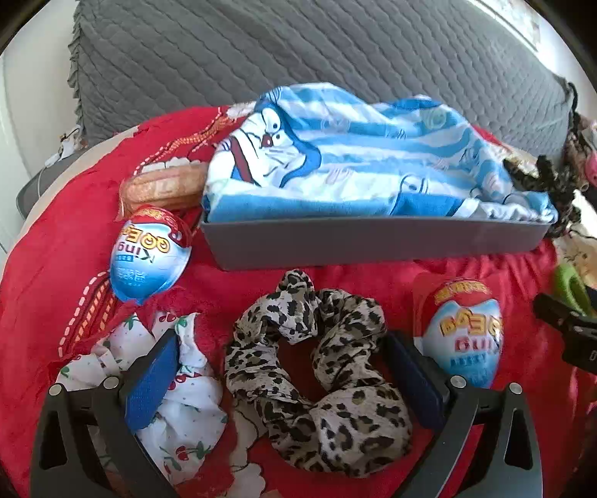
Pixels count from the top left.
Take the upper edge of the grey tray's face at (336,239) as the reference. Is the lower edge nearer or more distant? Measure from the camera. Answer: More distant.
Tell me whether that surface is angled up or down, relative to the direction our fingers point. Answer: Down.
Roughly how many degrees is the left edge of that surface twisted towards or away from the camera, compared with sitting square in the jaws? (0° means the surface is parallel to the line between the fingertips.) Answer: Towards the camera by 1°.
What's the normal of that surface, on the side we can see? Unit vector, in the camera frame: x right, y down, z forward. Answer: (0.05, 0.71, -0.70)
